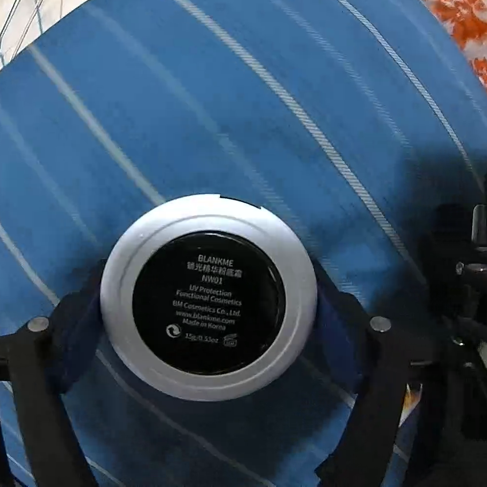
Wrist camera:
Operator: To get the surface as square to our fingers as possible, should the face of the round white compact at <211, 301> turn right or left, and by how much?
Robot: turn it right by 2 degrees
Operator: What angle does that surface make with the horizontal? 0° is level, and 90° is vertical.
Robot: 4 degrees
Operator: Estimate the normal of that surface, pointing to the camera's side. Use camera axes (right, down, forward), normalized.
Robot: (0.11, 0.03, -0.99)
